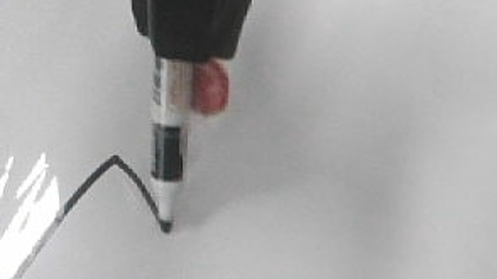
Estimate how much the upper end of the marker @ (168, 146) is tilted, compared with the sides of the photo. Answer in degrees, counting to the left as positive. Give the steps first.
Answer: Ends: upper (173, 59); lower (163, 232)
Result: -3
